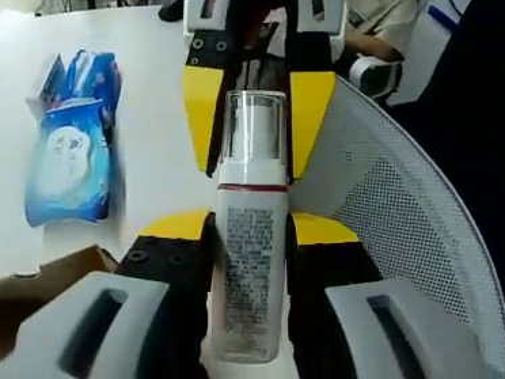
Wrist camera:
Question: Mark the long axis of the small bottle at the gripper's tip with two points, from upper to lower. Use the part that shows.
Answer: (255,91) and (242,362)

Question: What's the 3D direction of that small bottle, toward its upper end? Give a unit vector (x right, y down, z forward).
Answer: (0.04, -0.99, 0.10)

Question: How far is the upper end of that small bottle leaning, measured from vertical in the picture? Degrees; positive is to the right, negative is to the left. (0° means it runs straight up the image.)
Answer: 3

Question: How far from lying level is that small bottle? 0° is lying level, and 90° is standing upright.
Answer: 24 degrees.

